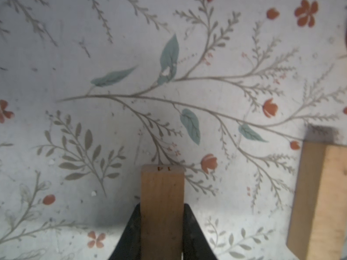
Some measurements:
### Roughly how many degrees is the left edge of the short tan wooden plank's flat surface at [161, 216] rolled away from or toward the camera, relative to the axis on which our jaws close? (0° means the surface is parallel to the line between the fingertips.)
toward the camera by 2 degrees

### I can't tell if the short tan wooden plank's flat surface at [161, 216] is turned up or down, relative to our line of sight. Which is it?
down

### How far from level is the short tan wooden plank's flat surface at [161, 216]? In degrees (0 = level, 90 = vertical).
2 degrees

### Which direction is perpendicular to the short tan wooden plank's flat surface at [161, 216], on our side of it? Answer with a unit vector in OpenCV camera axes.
[0.13, 0.08, -0.99]

